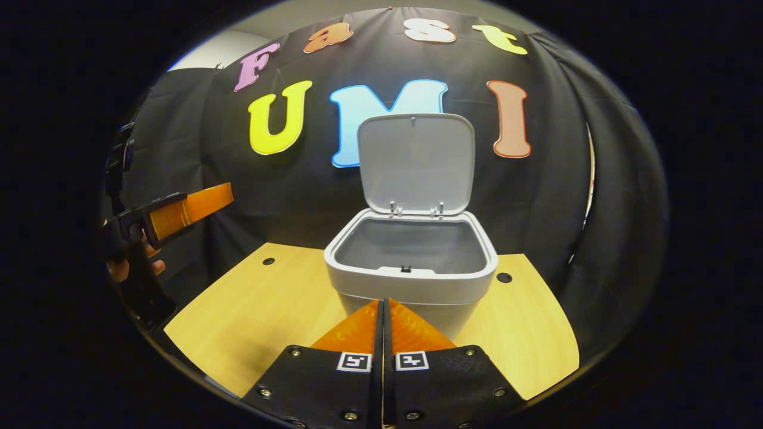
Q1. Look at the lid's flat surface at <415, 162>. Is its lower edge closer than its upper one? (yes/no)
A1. no

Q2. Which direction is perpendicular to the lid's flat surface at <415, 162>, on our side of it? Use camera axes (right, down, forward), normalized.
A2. x=-0.24, y=0.47, z=-0.85

